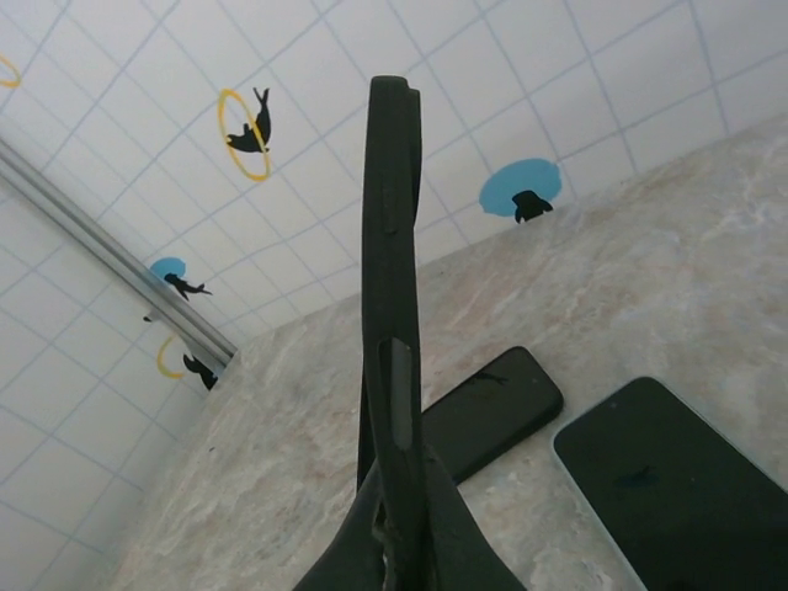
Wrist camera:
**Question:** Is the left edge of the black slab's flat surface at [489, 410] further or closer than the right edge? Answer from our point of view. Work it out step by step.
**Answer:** Normal (right, down, forward): [-0.60, -0.68, -0.42]
Result: further

